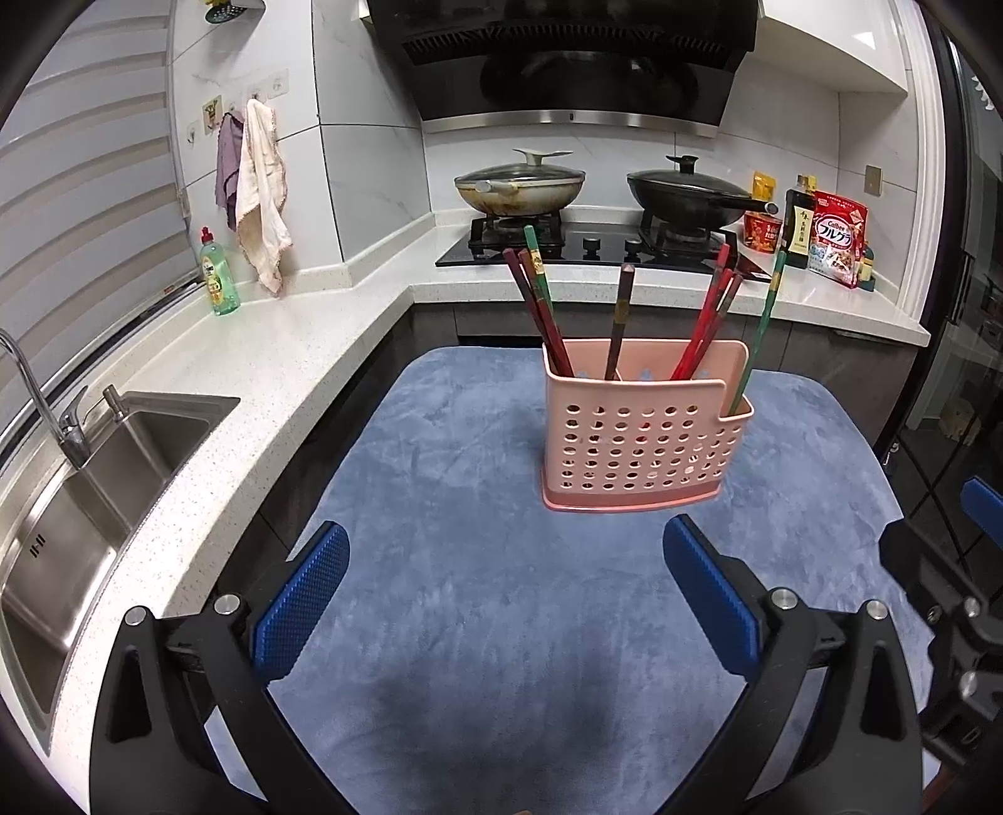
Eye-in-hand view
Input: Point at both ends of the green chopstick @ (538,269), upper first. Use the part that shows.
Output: (528,224) and (548,313)
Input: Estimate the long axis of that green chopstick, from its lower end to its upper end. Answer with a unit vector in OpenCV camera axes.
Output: [-0.22, -0.94, -0.26]
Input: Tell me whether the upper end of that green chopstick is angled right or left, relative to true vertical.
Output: Left
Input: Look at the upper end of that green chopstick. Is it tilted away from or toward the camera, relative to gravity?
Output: Away from the camera
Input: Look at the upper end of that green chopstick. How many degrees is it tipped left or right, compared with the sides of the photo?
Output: 13 degrees left
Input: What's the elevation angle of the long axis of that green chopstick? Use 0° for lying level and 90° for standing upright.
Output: 65 degrees
